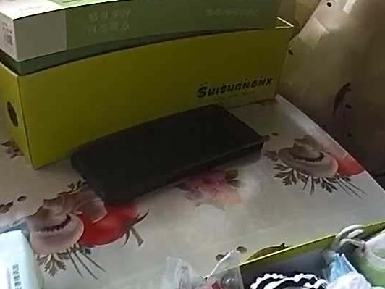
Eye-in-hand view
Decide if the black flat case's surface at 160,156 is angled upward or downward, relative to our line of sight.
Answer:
Up.
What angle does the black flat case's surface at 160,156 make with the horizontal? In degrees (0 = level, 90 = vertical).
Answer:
1 degree.
